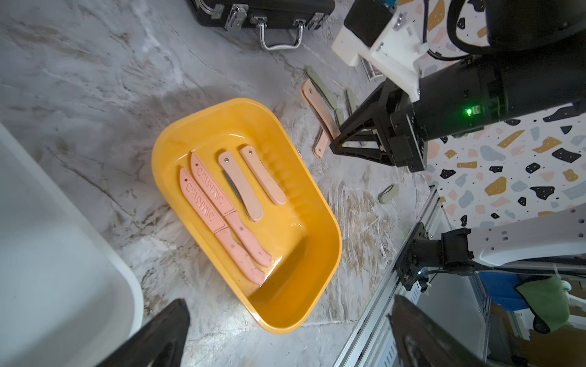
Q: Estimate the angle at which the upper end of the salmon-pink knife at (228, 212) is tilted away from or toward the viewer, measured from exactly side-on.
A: 4 degrees toward
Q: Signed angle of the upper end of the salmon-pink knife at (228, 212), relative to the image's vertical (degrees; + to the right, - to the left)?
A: -35
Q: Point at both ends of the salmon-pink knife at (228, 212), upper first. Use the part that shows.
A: (187, 155) and (267, 267)
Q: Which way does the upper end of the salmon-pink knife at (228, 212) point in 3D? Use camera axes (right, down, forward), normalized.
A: x=-0.56, y=-0.82, z=-0.13
